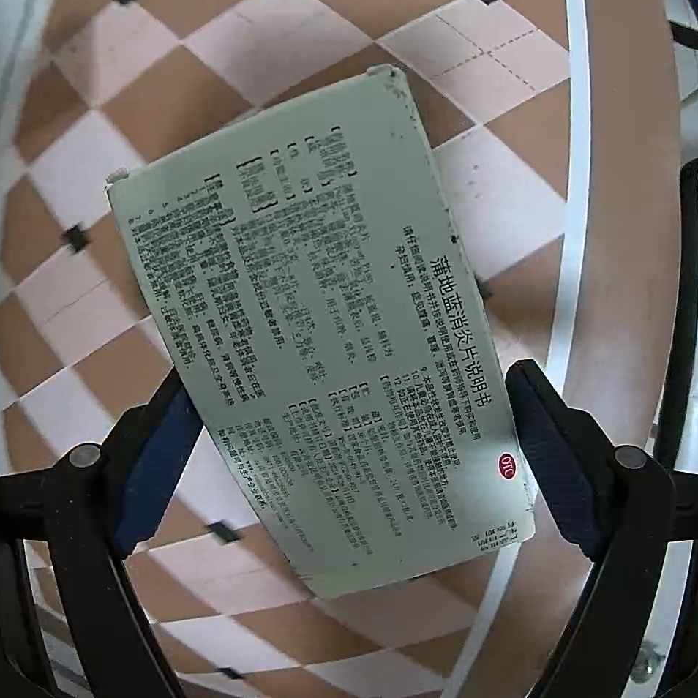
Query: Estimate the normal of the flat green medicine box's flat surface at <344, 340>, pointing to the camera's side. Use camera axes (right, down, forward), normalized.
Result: (-0.01, 0.31, -0.95)
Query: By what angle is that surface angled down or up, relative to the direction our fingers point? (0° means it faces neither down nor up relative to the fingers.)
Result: Up by 10°
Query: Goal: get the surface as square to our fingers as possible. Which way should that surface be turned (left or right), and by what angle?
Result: 0°
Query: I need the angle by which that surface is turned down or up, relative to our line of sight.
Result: Down by 17°
